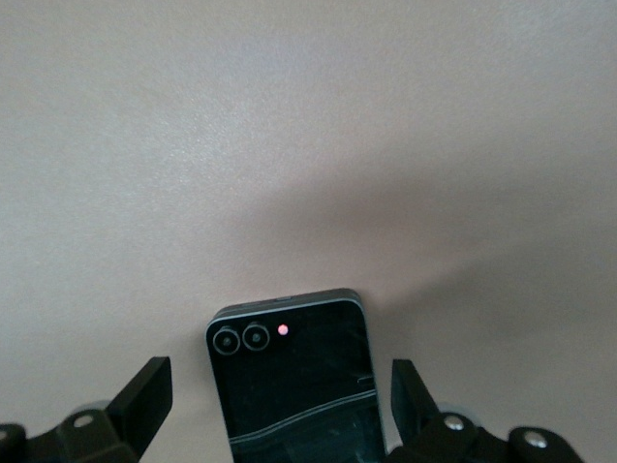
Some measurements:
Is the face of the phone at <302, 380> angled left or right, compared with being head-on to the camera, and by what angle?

2° left

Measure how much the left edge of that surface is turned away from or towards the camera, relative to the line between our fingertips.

1° away

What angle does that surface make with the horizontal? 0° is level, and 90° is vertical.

1°

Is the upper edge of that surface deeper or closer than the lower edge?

closer

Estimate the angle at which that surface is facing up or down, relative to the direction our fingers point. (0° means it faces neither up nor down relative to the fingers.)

2° down

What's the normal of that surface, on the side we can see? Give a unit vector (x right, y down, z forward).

(-0.01, 0.15, -0.99)

